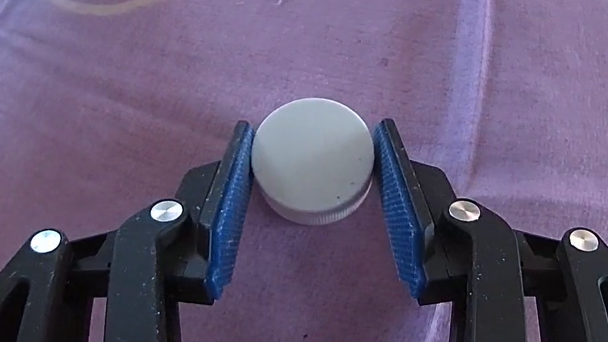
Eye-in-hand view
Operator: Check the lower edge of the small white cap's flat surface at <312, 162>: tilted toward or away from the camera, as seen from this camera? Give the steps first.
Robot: Normal (right, down, forward): (-0.05, -0.26, -0.96)
Result: Toward the camera
